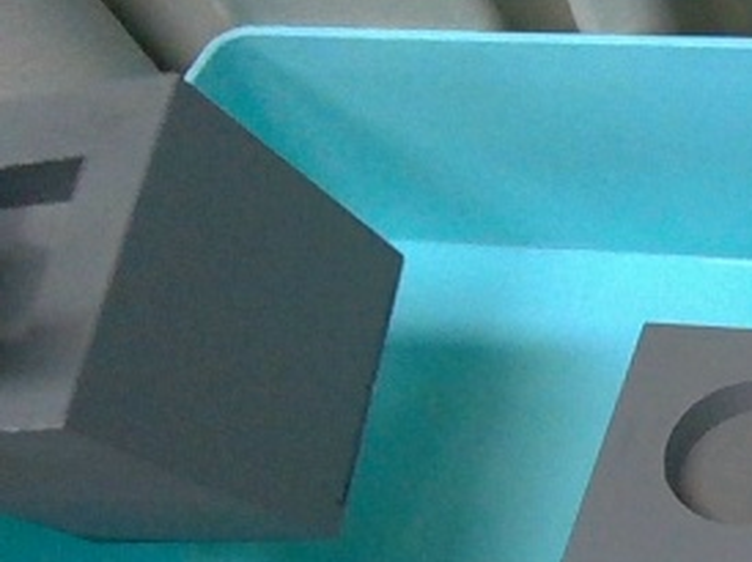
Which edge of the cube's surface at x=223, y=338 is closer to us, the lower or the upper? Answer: lower
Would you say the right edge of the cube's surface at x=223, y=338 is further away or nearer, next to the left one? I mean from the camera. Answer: further away
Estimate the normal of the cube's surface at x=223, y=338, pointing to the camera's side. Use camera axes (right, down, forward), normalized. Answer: x=0.74, y=-0.13, z=-0.66
